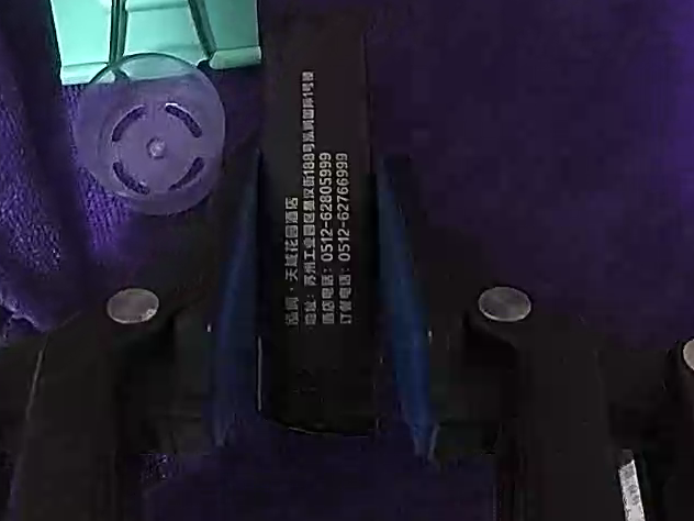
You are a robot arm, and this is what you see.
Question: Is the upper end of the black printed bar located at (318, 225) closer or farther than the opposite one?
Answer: farther

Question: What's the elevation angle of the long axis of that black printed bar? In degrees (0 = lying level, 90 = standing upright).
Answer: 3 degrees

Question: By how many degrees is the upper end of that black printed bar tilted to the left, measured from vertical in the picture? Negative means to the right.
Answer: 1

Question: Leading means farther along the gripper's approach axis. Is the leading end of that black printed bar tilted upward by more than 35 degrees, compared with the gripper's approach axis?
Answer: yes

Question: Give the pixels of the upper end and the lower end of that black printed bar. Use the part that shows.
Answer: (315, 12) and (322, 436)

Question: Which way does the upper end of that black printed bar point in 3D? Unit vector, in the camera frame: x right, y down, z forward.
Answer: [-0.03, -0.99, 0.14]

